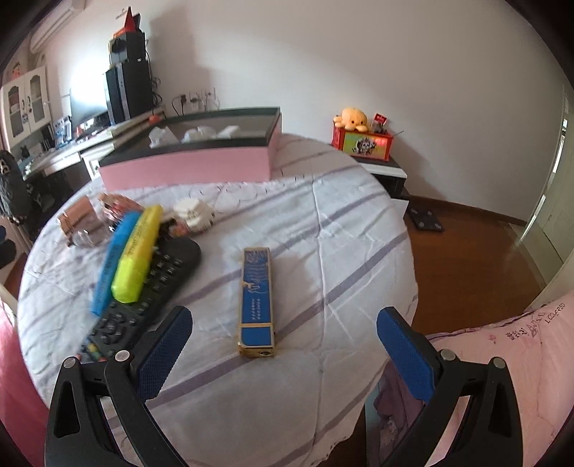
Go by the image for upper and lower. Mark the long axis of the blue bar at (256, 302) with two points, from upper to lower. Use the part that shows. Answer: (257, 246) and (256, 357)
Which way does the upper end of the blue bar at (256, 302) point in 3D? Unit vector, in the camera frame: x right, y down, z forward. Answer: x=-0.08, y=-0.64, z=0.76
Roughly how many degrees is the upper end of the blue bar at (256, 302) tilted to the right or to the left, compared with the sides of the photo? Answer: 0°
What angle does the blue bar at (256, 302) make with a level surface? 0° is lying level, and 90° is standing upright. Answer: 1°
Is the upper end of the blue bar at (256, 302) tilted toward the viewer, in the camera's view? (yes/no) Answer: No
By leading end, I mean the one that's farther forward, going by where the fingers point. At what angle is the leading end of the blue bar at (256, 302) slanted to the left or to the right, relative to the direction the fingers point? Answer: Left by 4°
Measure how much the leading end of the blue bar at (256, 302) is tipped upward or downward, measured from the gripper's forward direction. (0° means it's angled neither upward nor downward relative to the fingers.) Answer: Up by 28°
